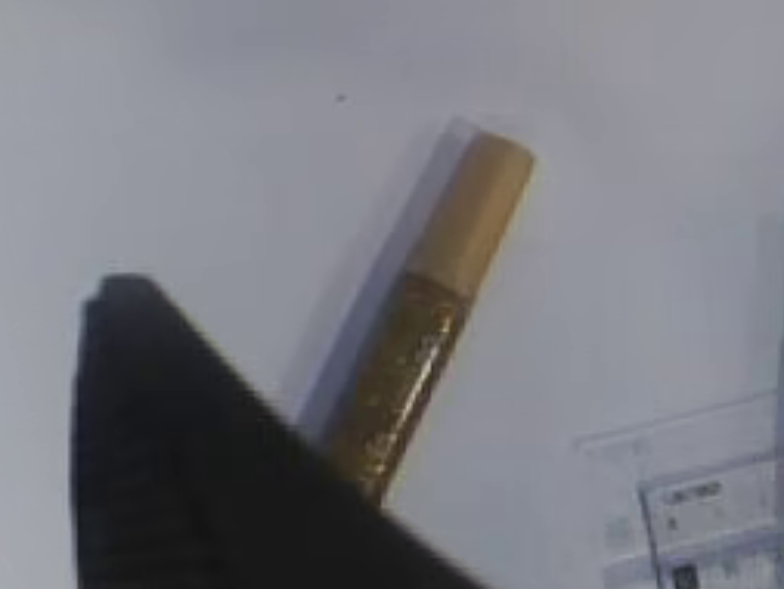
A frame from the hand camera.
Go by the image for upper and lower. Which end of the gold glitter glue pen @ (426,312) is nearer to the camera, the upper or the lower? lower
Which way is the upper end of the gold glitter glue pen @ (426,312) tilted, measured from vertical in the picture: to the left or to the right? right
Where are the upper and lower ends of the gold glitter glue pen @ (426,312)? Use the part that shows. (505,140) and (346,486)
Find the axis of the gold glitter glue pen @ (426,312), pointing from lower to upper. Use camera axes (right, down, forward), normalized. x=0.42, y=-0.89, z=0.17
